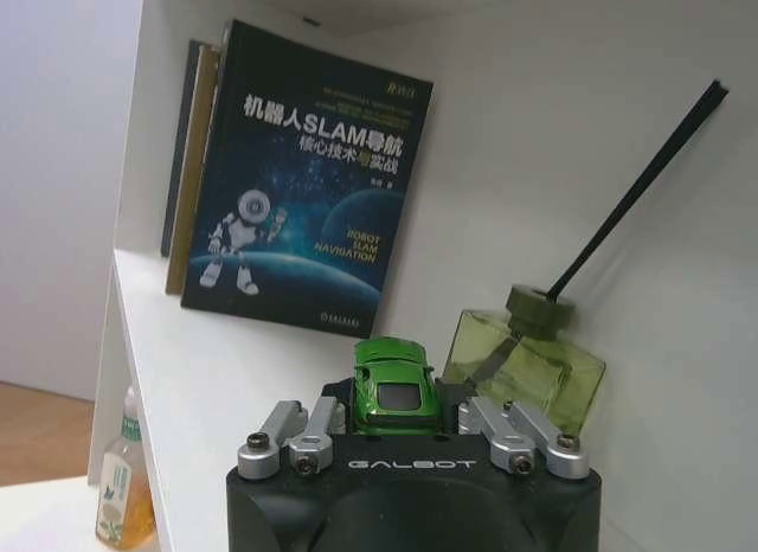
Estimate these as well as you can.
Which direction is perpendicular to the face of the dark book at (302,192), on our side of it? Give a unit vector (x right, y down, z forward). (0.19, 0.18, -0.96)
